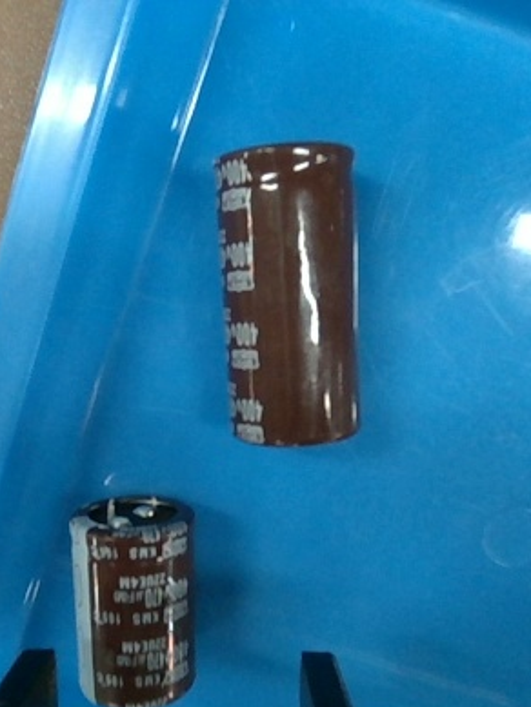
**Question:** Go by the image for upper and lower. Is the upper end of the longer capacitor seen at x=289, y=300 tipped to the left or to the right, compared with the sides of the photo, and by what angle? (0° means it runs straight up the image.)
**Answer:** 1° left

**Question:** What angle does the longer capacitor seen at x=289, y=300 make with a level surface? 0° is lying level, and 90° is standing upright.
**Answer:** 1°

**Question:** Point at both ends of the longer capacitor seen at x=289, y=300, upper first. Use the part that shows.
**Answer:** x=285, y=144 and x=291, y=445

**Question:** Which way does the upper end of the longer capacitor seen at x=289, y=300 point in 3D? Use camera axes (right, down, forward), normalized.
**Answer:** (-0.03, -0.99, -0.12)

